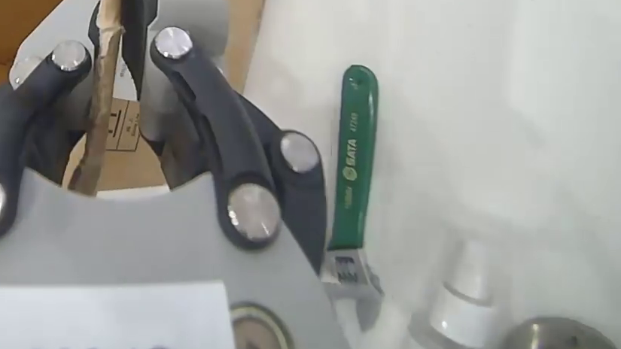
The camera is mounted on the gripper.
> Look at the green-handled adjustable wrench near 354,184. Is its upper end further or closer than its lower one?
Closer.
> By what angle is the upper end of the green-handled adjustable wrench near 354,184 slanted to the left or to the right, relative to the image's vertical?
4 degrees right.
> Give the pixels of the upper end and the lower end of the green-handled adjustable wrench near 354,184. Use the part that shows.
359,65 and 341,323
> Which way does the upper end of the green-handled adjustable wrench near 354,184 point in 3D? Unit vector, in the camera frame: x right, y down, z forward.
(0.15, -0.97, -0.19)
